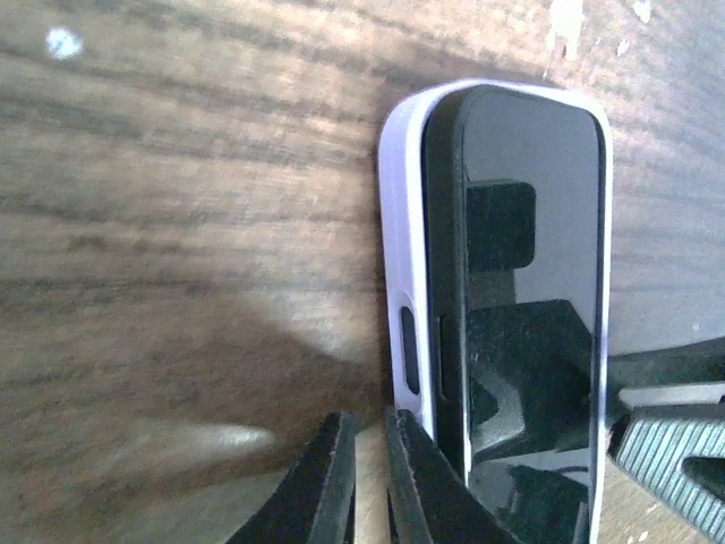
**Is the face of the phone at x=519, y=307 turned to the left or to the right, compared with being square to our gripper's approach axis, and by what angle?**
to the right by 36°

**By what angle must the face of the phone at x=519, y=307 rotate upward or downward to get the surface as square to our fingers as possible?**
turn it downward by 16°

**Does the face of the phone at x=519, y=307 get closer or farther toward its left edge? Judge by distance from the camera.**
closer

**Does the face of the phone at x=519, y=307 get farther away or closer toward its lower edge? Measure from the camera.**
farther away

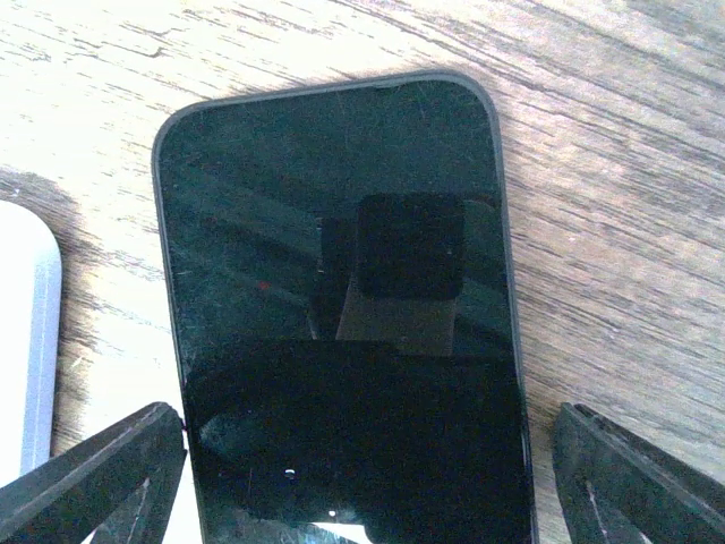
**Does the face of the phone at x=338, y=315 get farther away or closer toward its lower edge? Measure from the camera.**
farther away

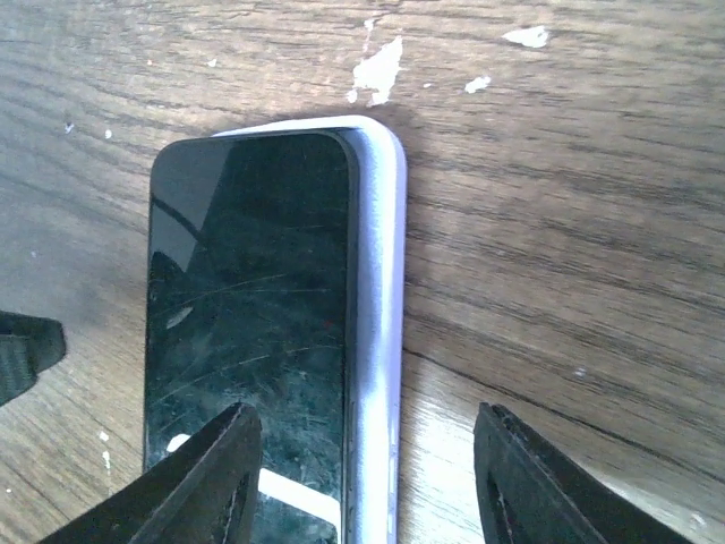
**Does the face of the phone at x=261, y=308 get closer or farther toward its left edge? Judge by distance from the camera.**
farther

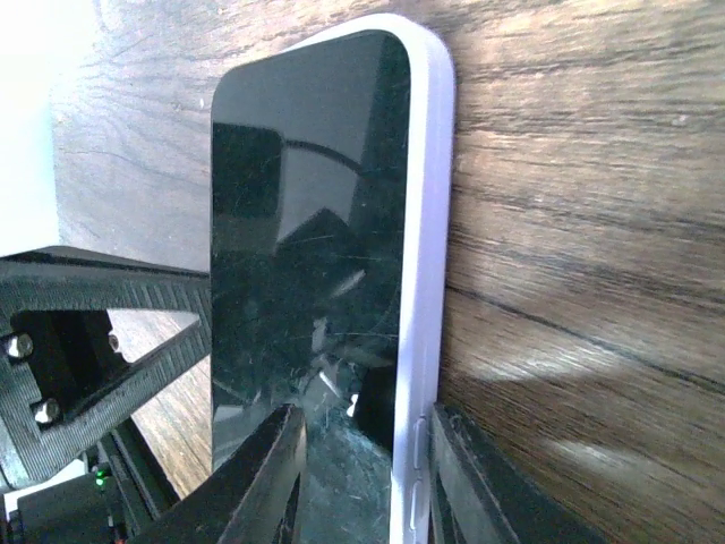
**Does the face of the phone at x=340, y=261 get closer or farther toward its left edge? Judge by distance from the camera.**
farther

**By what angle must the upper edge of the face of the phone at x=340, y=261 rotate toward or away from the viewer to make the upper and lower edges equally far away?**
turn it away from the viewer by 5°

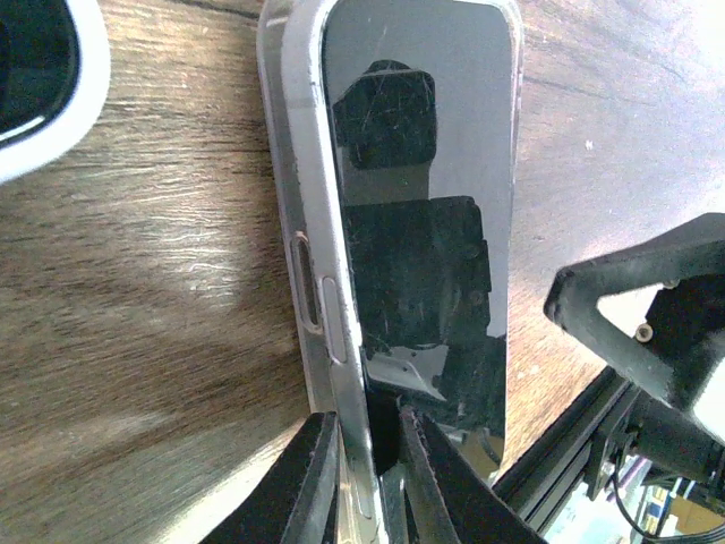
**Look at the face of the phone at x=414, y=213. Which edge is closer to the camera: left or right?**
the left edge

